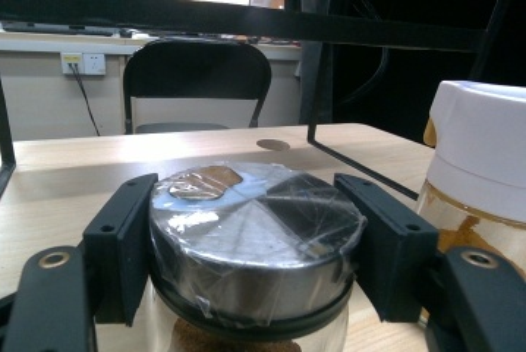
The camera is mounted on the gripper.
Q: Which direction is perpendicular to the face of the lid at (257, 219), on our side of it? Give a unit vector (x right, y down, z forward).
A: x=0.09, y=-0.91, z=-0.41
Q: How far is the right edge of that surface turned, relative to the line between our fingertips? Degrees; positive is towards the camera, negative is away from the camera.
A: -2
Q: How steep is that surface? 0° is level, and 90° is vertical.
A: 2°
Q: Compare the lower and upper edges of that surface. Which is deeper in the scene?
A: the upper edge
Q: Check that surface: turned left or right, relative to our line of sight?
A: right
